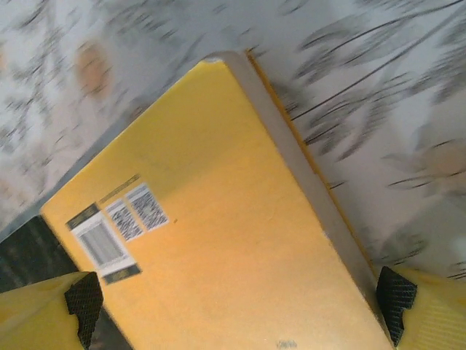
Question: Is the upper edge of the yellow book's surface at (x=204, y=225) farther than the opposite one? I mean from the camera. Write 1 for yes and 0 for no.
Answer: 0

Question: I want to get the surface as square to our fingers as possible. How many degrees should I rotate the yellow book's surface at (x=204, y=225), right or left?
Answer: turn it 25° right

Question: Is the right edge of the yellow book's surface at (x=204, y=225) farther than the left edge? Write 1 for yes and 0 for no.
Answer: 0

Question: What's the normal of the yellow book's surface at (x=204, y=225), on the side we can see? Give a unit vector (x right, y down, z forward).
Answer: (-0.43, 0.37, -0.83)

